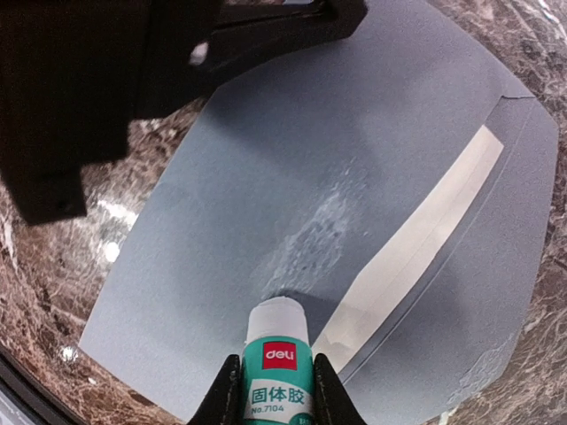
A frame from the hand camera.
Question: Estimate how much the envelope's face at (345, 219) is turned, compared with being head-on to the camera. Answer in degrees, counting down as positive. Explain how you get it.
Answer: Normal (right, down, forward): [-0.05, 0.11, -0.99]
Result: 8

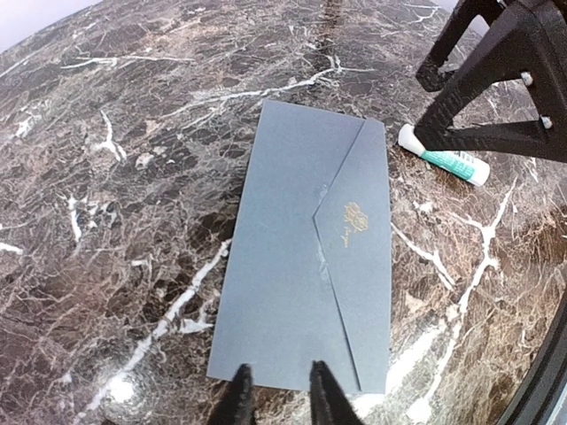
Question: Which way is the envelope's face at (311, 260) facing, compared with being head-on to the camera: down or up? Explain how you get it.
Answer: Normal (right, down, forward): [0.13, -0.44, -0.89]
Result: up

